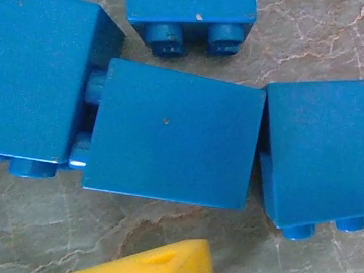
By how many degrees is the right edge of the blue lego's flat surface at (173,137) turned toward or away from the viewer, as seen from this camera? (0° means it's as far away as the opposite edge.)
toward by 4 deg
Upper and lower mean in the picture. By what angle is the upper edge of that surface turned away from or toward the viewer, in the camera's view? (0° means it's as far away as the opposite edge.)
toward by 3 deg
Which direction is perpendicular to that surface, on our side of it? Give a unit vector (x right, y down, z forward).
[-0.04, 0.05, -1.00]
